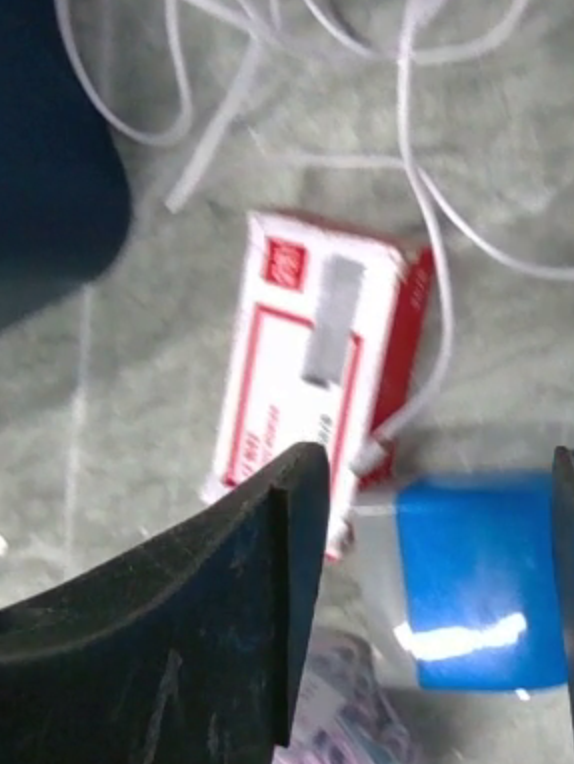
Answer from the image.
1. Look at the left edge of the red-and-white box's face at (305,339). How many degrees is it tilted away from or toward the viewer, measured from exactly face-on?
Away by 32 degrees
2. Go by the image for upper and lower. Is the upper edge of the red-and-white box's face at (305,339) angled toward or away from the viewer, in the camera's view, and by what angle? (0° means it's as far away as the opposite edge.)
Toward by 7 degrees
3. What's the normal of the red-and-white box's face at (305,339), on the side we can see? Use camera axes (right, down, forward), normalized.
[-0.54, 0.14, -0.83]
